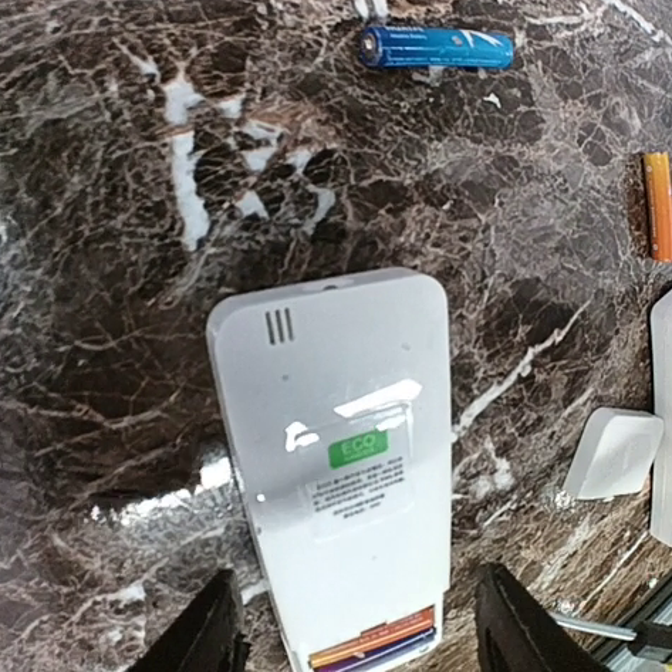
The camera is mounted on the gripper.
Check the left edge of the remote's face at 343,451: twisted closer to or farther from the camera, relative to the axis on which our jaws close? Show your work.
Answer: Normal (right, down, forward): (0.37, 0.24, -0.90)
Line between the fingertips: (1.00, -0.02, -0.04)
Result: closer
